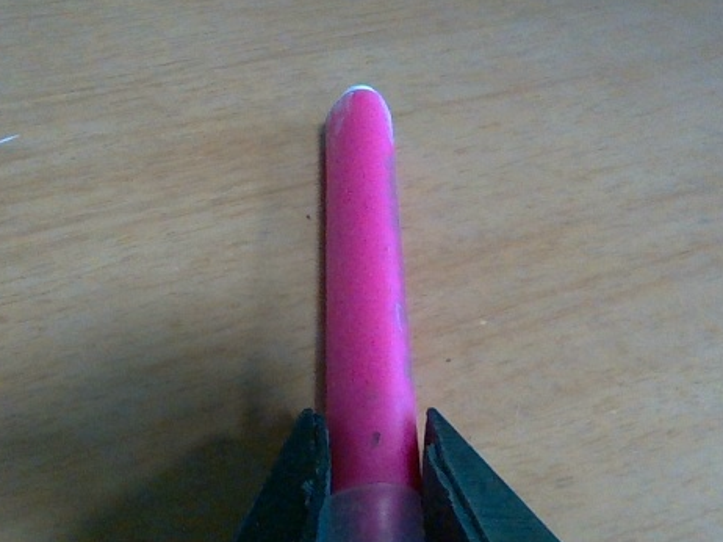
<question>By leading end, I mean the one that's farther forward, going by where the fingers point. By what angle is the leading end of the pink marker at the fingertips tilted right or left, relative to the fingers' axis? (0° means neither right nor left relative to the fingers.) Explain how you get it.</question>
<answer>Ends: upper x=358, y=86; lower x=373, y=490
Axis, lower to upper (right, down, forward): x=-0.03, y=-0.77, z=0.63
Fingers: x=-0.08, y=-0.44, z=0.90
Result: Right by 1 deg.</answer>
